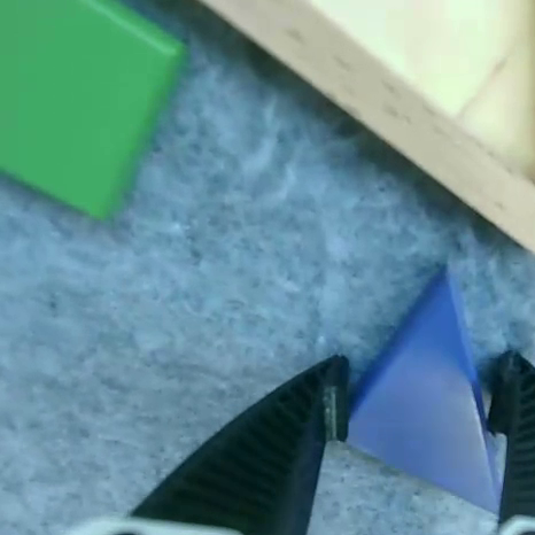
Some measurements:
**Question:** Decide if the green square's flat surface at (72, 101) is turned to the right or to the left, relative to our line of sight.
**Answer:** left

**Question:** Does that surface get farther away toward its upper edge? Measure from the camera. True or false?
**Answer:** false

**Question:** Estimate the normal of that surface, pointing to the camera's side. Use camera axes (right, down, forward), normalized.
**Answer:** x=-0.16, y=0.47, z=-0.87

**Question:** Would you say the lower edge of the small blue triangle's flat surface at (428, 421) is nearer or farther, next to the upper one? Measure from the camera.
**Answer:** farther

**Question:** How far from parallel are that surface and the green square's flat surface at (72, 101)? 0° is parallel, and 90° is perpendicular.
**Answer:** 10 degrees

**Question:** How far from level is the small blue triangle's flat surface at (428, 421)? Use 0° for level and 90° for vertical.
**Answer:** 8 degrees

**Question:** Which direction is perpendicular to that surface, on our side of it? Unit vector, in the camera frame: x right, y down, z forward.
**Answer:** x=-0.28, y=0.34, z=-0.90

